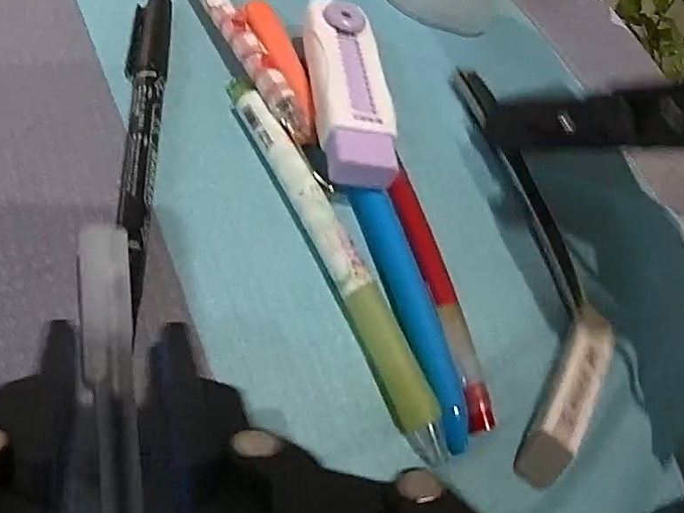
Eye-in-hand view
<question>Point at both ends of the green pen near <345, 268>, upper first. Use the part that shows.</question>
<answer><233, 81> and <438, 463></answer>
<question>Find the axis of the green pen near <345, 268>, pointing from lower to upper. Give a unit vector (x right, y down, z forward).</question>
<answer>(-0.48, -0.84, 0.23)</answer>
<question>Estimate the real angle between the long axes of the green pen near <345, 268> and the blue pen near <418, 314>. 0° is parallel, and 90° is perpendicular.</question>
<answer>9 degrees.</answer>
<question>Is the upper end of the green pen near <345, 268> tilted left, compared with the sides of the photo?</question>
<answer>Yes.</answer>
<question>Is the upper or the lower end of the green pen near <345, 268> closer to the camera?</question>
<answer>The lower end.</answer>
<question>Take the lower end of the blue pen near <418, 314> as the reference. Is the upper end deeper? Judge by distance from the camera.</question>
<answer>Yes.</answer>
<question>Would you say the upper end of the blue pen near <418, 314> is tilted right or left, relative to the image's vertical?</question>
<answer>Left.</answer>
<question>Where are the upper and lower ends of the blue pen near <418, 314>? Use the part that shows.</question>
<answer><357, 182> and <467, 450></answer>
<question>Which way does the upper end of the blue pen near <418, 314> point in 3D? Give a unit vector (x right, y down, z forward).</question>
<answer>(-0.38, -0.86, 0.34)</answer>
